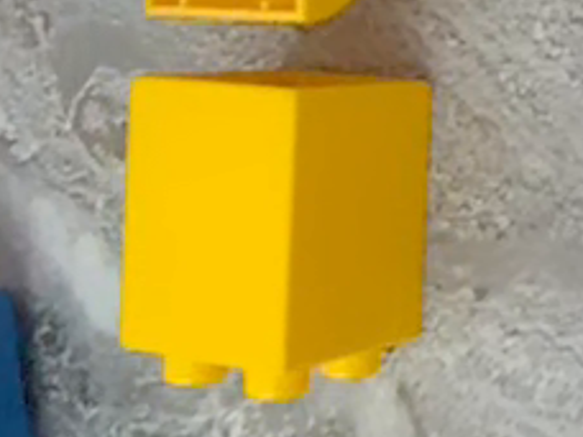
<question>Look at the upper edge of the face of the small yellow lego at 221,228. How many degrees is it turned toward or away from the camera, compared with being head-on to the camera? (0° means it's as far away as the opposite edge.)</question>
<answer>Toward by 7 degrees</answer>
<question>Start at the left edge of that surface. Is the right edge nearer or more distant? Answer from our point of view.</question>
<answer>Nearer</answer>
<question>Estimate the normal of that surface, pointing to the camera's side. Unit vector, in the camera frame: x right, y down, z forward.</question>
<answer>(-0.66, 0.09, -0.75)</answer>
